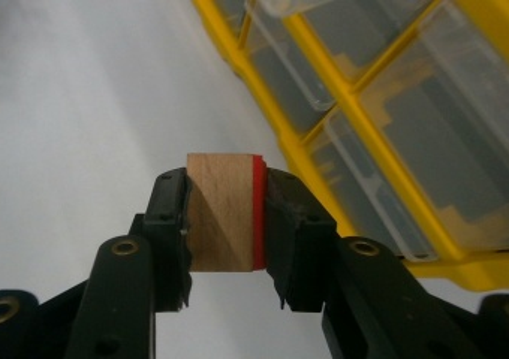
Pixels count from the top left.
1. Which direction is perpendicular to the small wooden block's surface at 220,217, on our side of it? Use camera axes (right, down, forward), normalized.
x=0.07, y=0.01, z=-1.00
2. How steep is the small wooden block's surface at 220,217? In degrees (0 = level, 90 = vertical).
20 degrees
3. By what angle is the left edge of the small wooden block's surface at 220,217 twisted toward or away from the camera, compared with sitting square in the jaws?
7 degrees away
